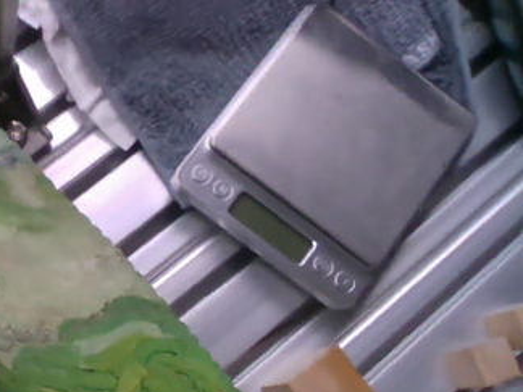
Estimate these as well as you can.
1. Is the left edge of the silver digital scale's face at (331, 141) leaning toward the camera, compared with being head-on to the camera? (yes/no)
Yes.
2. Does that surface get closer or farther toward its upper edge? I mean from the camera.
Farther.
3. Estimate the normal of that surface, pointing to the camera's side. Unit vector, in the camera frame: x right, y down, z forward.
(0.37, -0.29, -0.88)
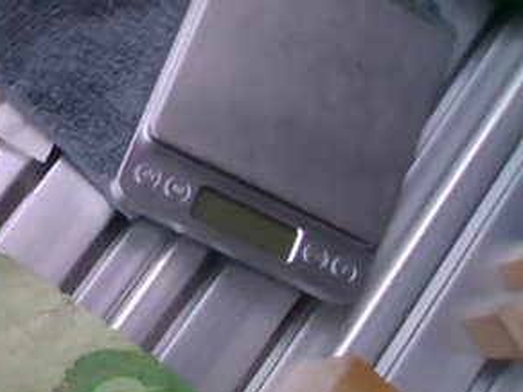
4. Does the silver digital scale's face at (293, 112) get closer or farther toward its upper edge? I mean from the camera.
Farther.
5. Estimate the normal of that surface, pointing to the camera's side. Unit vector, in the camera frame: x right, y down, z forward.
(0.46, -0.23, -0.86)
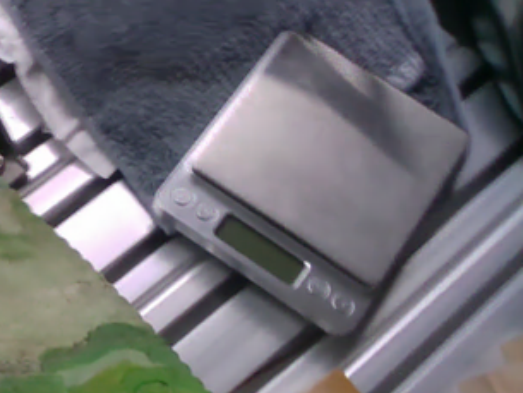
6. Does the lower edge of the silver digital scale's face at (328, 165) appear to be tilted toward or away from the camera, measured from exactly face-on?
Toward.
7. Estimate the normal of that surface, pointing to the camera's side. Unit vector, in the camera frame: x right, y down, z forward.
(0.33, -0.42, -0.85)
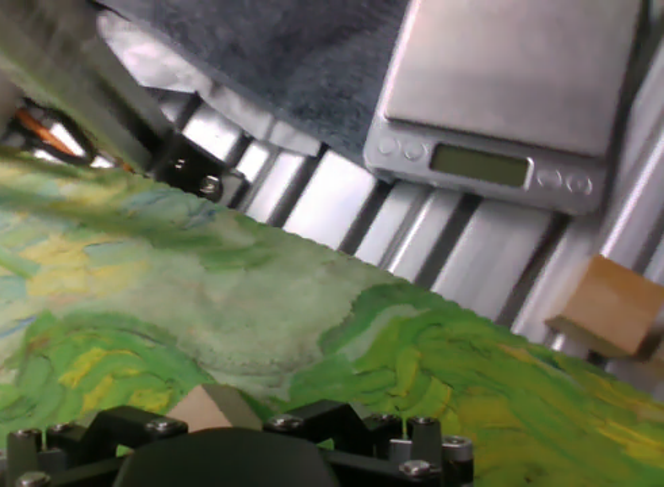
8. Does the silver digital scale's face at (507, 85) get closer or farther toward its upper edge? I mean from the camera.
Farther.
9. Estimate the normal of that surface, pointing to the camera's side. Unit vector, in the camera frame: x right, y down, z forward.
(-0.08, -0.24, -0.97)
